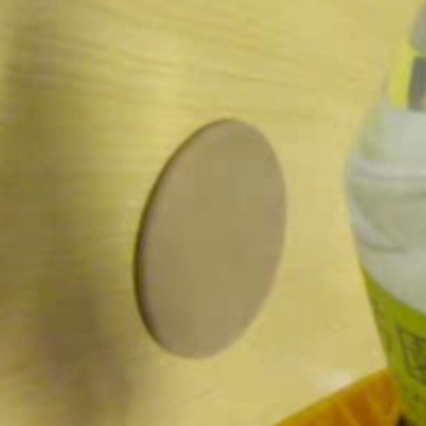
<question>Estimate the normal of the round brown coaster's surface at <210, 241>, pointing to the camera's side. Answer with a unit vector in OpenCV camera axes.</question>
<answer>[0.83, 0.24, -0.50]</answer>
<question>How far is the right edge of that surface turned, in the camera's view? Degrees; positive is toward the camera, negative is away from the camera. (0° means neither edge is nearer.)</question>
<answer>-59</answer>
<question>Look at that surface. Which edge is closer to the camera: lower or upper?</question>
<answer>the upper edge</answer>
